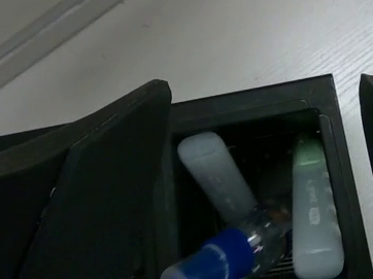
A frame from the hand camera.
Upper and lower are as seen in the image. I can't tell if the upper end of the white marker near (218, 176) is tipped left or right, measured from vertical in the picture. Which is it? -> left
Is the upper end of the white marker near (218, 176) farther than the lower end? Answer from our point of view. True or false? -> false
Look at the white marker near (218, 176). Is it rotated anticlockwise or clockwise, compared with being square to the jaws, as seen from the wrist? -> anticlockwise
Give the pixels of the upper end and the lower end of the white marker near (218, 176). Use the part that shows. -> (191, 134) and (247, 220)
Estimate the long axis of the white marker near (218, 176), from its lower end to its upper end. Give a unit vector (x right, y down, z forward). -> [-0.47, -0.69, -0.55]
